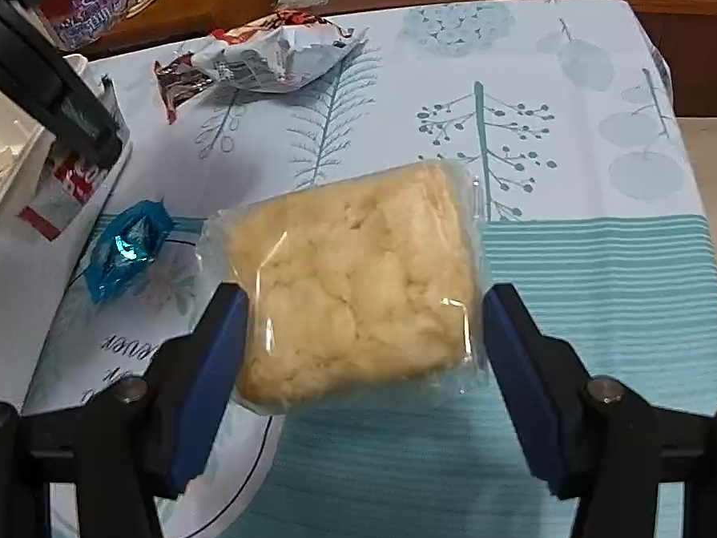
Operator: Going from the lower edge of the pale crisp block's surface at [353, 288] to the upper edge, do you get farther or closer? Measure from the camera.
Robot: farther
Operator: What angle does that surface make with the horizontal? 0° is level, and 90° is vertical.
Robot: 8°
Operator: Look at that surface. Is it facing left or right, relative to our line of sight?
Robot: left
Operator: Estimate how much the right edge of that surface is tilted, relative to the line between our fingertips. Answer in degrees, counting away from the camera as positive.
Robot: -15
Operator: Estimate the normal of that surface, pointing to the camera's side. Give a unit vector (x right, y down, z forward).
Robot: x=-0.26, y=-0.32, z=-0.91
